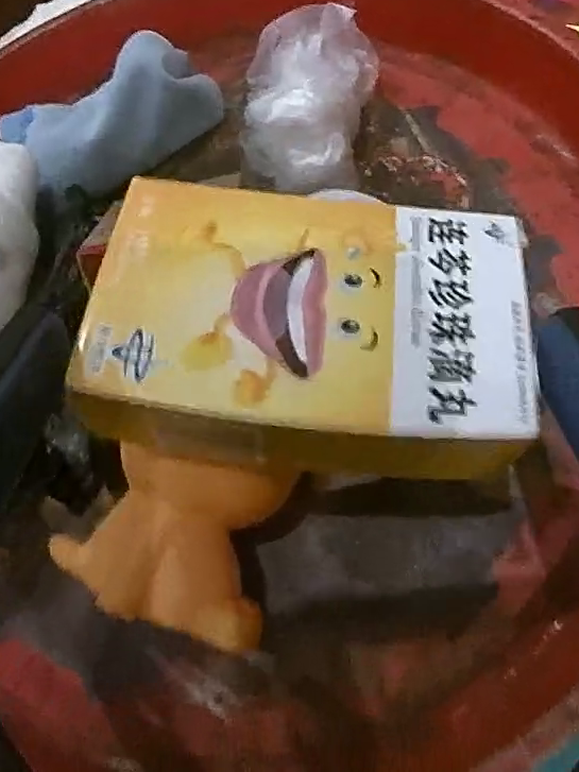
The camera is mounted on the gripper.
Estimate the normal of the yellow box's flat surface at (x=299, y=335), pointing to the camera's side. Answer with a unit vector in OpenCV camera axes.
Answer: x=-0.01, y=-0.33, z=-0.94
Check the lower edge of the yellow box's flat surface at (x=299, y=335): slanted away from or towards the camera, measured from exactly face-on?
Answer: Towards the camera
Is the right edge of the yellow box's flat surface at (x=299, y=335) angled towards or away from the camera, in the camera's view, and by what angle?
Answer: 0 degrees
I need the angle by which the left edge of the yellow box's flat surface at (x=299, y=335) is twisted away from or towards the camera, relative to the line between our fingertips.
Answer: 0 degrees
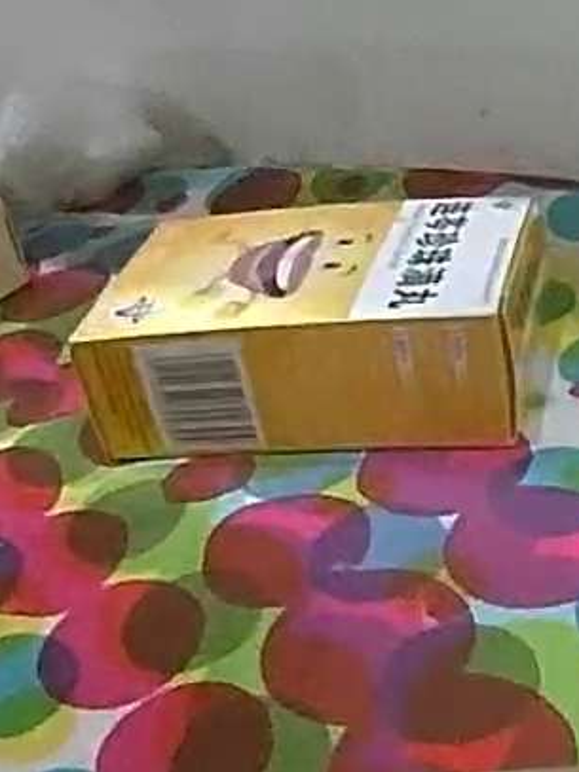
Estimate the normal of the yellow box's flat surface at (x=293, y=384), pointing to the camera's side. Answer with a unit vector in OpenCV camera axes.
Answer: x=-0.27, y=0.56, z=-0.78
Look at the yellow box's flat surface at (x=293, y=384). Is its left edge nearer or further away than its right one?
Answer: Further away
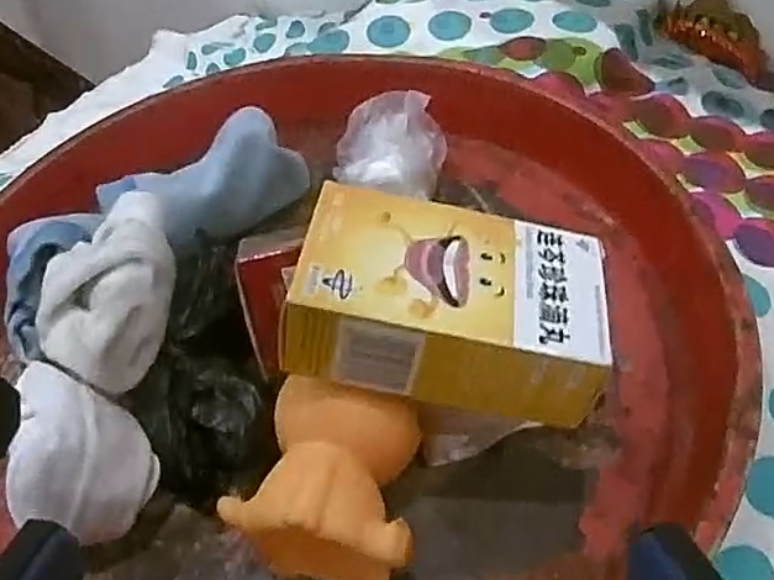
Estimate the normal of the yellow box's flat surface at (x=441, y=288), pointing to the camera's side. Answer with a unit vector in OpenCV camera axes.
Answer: x=0.16, y=-0.63, z=-0.76
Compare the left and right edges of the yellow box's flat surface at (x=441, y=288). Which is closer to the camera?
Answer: The left edge
